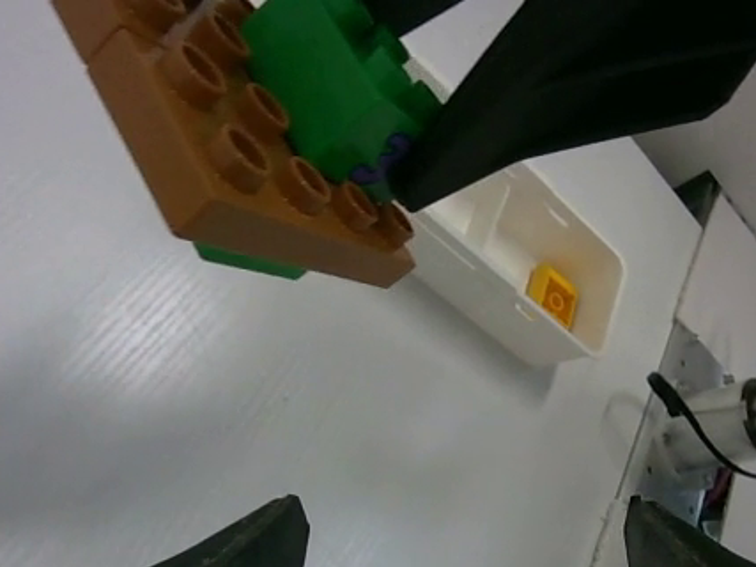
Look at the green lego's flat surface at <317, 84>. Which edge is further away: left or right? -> Left
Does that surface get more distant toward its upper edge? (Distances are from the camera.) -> Yep
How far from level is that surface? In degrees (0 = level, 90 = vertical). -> 55 degrees
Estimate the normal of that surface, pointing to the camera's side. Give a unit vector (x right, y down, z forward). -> x=-0.37, y=-0.12, z=-0.92
